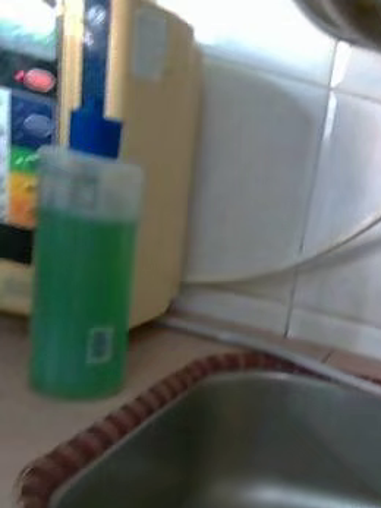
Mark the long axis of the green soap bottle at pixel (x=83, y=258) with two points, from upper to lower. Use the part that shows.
(x=96, y=113) and (x=71, y=398)
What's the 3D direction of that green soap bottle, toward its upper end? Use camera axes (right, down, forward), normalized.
x=0.14, y=-0.98, z=-0.14
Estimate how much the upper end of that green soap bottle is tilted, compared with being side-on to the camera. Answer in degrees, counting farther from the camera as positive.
-10
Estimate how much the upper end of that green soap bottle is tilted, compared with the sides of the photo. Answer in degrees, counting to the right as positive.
5
